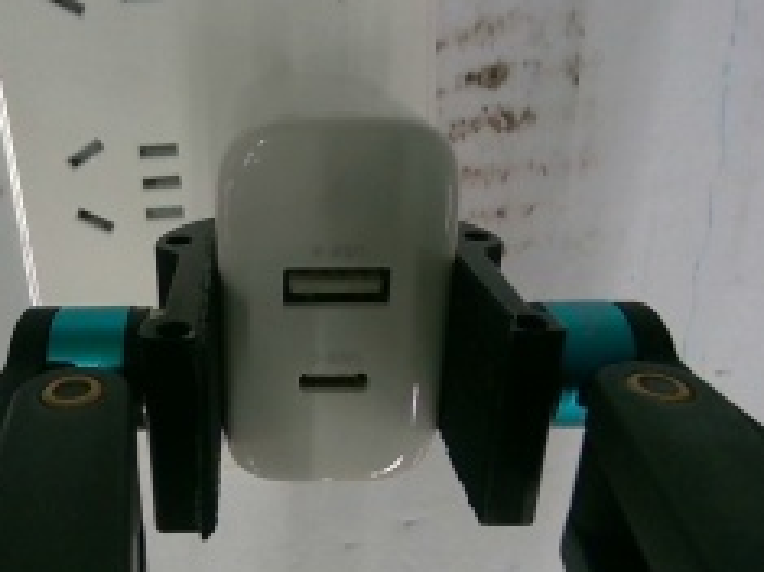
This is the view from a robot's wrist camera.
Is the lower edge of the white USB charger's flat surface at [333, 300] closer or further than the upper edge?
further
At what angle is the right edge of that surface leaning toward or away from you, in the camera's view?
away by 5 deg
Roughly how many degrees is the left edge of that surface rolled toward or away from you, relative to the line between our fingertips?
away by 2 deg
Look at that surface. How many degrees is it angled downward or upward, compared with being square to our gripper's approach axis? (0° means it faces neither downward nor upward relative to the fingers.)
up by 1 deg
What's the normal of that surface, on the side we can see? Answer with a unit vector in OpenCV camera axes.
[0.15, 0.30, -0.94]
